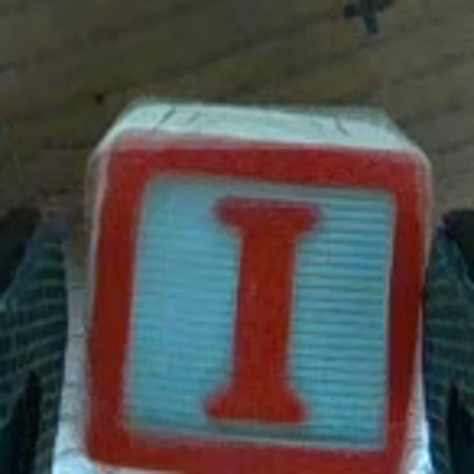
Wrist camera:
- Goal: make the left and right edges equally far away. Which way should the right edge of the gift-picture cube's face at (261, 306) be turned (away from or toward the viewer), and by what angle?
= turn it toward the viewer by 2 degrees
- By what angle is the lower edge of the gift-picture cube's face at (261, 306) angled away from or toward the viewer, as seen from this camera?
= away by 17 degrees
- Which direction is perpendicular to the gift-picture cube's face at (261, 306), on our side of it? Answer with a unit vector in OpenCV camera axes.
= x=0.00, y=0.23, z=-0.97
